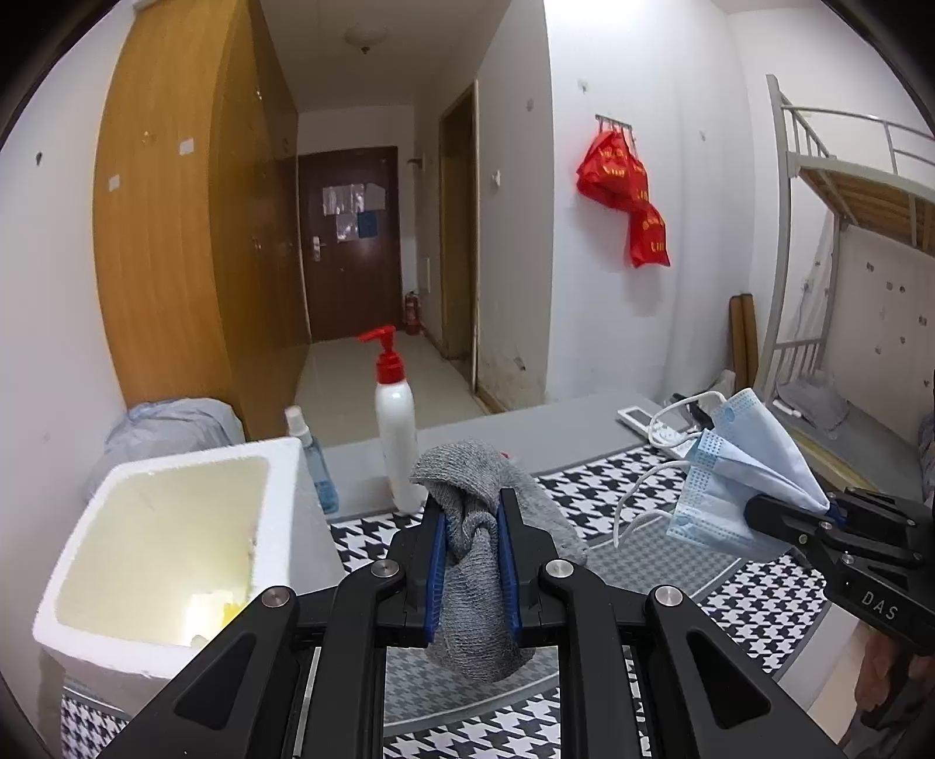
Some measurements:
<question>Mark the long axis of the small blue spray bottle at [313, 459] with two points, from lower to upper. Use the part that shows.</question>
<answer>[336, 512] and [293, 404]</answer>
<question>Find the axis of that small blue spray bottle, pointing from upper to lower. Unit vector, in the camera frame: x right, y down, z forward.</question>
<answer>[0.11, 0.90, 0.41]</answer>
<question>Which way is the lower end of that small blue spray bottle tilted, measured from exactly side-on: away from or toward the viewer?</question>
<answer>away</answer>
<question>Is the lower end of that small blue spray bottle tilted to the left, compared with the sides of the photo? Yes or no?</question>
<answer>no</answer>
